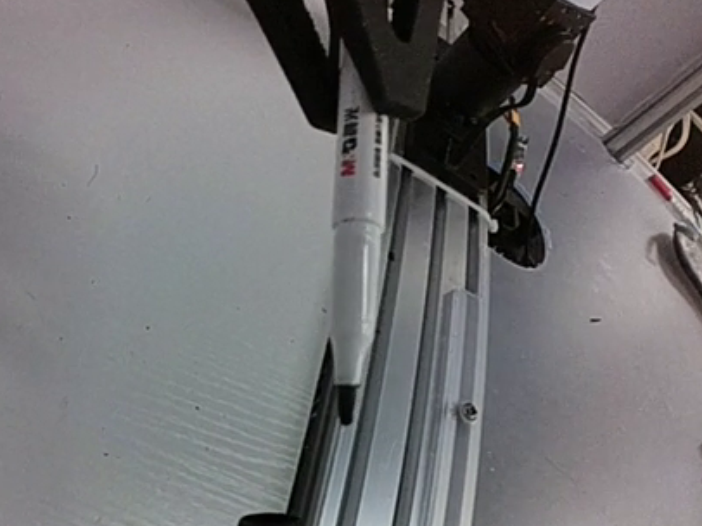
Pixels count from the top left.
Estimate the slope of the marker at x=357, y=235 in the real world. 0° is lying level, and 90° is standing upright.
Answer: 19°
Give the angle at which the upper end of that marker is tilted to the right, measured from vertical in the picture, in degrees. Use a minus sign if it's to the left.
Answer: 2
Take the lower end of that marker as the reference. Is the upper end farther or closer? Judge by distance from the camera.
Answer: Farther
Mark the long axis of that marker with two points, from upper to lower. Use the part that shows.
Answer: x=361, y=48 and x=348, y=423
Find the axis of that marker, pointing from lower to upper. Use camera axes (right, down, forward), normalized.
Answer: [0.04, -0.96, 0.27]
